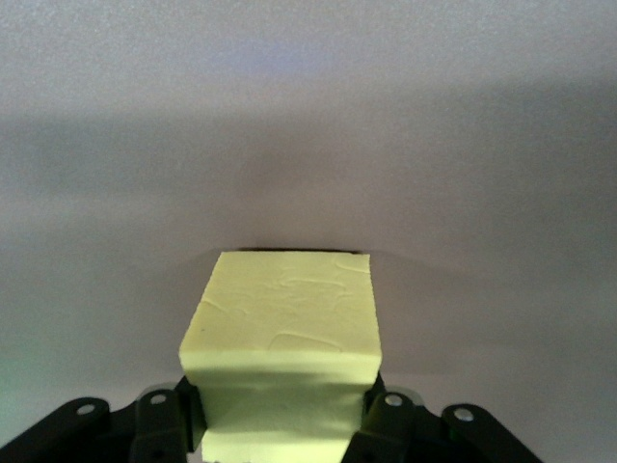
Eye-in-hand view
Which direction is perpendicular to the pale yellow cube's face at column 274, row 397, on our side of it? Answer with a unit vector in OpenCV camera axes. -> (-0.02, 0.44, -0.90)
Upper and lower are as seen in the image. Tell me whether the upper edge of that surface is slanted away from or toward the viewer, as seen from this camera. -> Toward.
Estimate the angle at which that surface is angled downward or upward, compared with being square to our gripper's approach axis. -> Down by 21 degrees.
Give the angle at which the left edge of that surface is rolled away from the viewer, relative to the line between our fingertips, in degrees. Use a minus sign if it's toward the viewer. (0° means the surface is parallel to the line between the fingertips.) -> 1
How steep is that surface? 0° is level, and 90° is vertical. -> 3 degrees.
